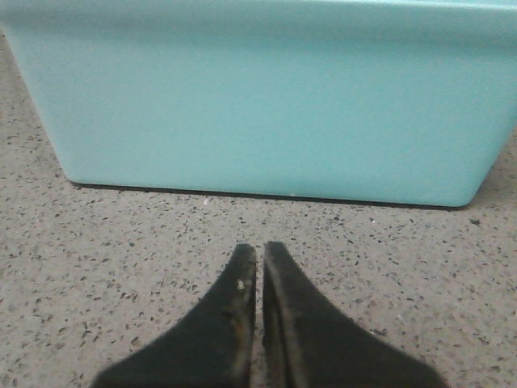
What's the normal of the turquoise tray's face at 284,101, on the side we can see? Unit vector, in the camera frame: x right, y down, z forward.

(-0.07, 0.69, -0.72)

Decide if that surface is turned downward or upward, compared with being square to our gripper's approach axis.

Downward

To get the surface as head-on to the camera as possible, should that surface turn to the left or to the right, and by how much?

Turn it 1° to the right

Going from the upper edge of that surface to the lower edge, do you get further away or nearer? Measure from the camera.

Further away

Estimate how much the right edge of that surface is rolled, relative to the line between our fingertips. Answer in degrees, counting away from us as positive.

-4

